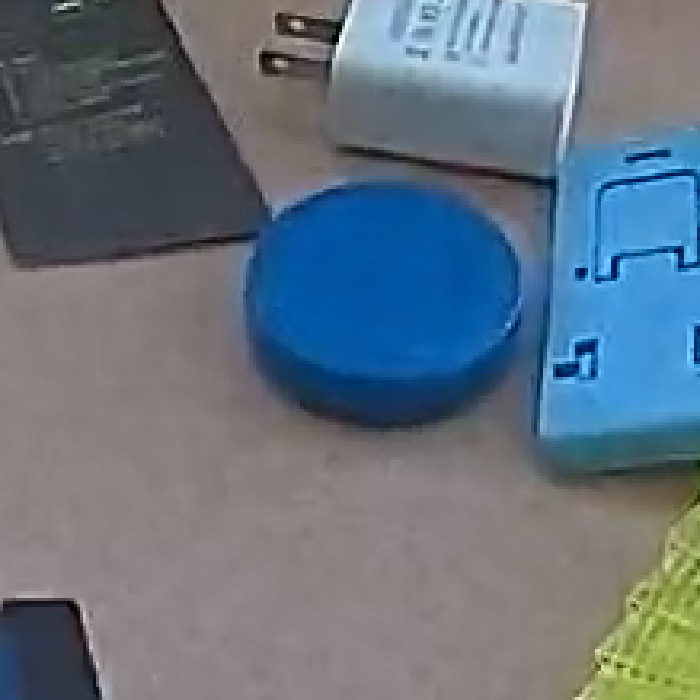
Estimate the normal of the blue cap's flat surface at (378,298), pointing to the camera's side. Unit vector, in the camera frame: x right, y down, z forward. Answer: x=0.03, y=-0.65, z=-0.76
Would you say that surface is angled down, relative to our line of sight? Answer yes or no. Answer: no
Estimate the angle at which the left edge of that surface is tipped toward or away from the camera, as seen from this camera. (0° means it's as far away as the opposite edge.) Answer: 3 degrees toward the camera
